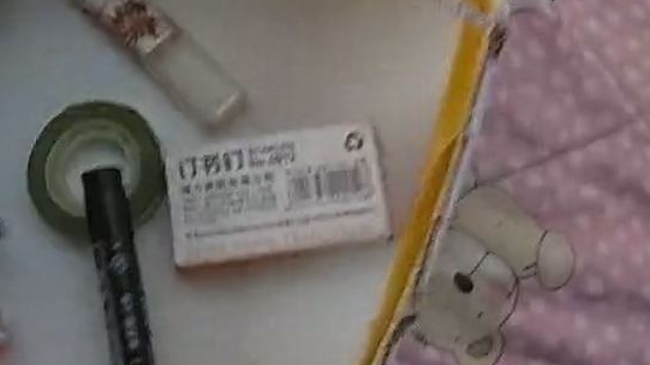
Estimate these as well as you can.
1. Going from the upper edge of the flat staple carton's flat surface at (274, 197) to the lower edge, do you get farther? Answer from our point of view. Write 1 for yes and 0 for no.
0
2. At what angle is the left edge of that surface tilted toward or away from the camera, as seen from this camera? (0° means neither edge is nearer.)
6 degrees away from the camera
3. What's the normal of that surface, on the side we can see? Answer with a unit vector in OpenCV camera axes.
x=-0.03, y=-0.24, z=-0.97
